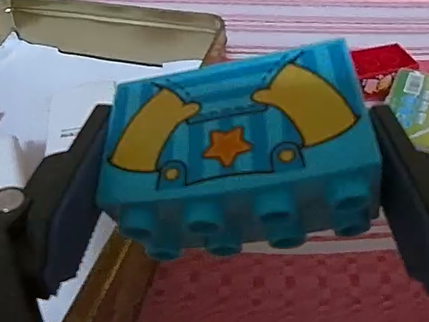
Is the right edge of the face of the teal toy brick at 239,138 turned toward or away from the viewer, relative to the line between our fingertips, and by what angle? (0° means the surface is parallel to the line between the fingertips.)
14° toward the viewer

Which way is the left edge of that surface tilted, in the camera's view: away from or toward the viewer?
away from the viewer

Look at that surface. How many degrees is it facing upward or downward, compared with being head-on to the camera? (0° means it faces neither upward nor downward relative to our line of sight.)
33° upward

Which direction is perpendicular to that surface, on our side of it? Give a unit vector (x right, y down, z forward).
[-0.27, -0.49, -0.83]

